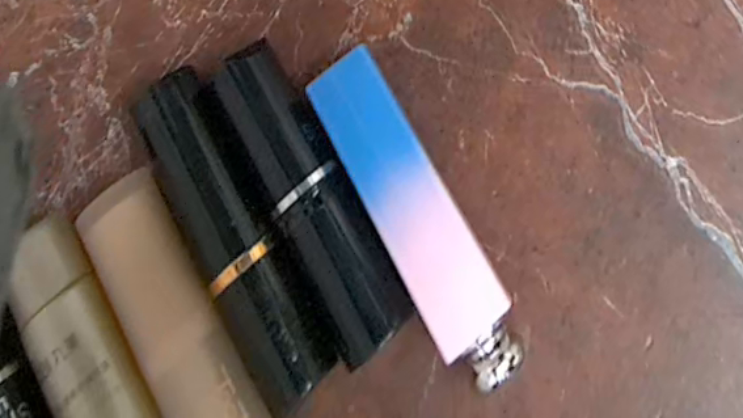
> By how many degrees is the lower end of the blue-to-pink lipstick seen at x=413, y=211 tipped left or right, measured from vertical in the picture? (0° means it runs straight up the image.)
right by 28 degrees
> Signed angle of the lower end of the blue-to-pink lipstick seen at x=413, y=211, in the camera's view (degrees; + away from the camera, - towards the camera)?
0
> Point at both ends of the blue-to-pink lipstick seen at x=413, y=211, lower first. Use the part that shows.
x=504, y=382 and x=334, y=63
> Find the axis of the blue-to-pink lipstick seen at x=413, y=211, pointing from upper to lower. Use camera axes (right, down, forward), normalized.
(0.55, 0.84, -0.03)
